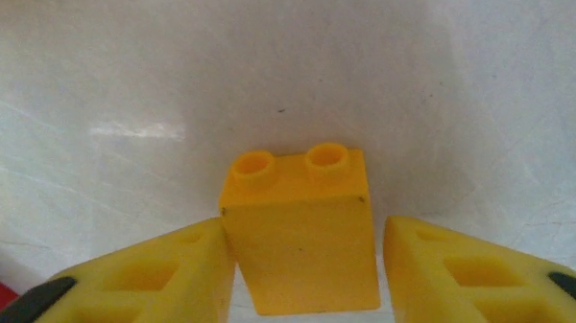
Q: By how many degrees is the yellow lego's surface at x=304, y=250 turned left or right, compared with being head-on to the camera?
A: Left by 4 degrees
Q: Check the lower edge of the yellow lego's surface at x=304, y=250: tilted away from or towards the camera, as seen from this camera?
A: Away from the camera
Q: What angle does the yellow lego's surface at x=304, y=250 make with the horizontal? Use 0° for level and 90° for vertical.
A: 1 degree
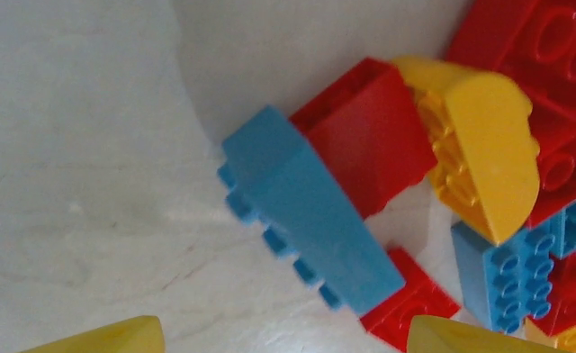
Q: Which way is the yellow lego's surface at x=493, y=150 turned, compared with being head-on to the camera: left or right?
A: Right
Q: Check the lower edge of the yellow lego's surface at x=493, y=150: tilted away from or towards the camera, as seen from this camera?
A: Away from the camera
